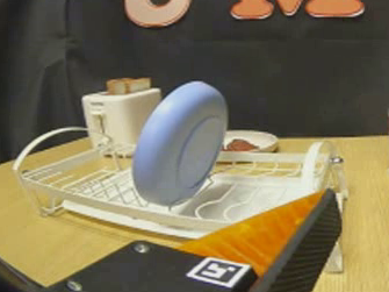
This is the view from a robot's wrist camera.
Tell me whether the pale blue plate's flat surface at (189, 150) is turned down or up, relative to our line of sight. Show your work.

Normal (right, down, forward): x=0.77, y=0.34, z=-0.54
Result: down

